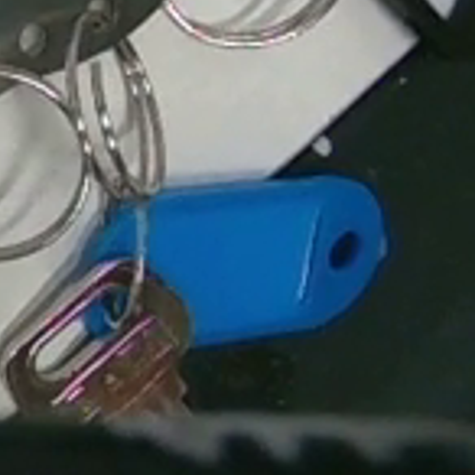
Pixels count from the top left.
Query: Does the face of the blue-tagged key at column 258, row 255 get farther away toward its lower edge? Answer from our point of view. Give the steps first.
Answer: Normal (right, down, forward): x=0.62, y=0.29, z=-0.73
Result: yep
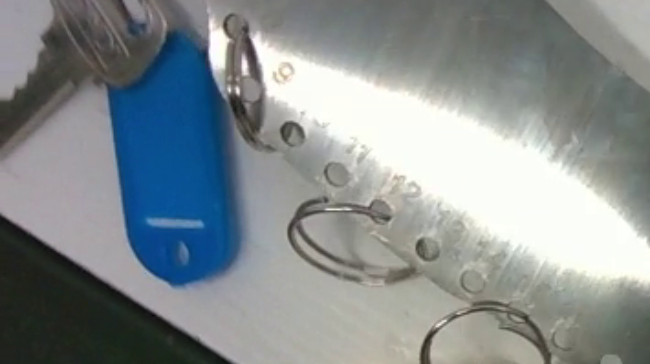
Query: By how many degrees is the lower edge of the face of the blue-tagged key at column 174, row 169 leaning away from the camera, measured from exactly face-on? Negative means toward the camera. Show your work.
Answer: Normal (right, down, forward): x=-0.55, y=0.02, z=-0.84
Result: 2
